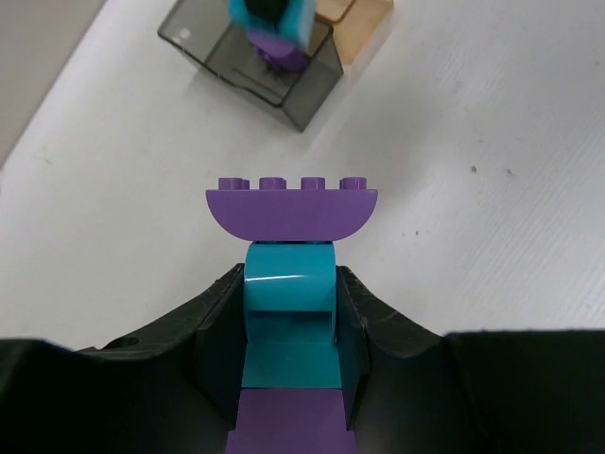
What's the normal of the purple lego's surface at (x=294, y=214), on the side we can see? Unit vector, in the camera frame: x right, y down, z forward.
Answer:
[-0.03, 0.19, -0.98]
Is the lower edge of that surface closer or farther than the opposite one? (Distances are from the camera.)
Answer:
Farther
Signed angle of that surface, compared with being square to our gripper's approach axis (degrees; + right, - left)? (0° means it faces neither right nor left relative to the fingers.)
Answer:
-1
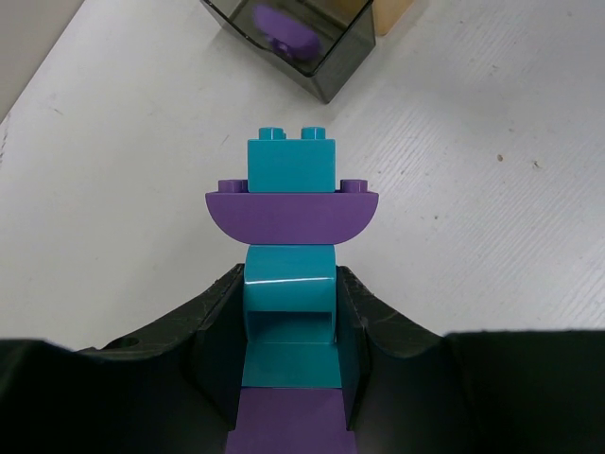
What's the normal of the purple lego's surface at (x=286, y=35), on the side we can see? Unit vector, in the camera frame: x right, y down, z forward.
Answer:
[-0.34, -0.29, -0.89]
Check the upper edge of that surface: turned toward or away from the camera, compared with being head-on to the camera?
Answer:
Away
